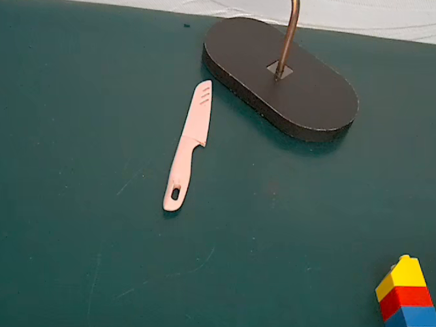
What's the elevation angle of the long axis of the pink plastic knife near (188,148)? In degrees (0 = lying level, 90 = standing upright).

0°.

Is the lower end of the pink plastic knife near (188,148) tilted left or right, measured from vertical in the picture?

Left.

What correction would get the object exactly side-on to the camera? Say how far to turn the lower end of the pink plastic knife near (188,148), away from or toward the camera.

Turn it away from the camera by 47°.

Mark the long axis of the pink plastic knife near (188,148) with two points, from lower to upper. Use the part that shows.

(168,211) and (209,80)

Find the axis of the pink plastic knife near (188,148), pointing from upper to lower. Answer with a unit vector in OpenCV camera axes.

x=-0.19, y=0.67, z=-0.71

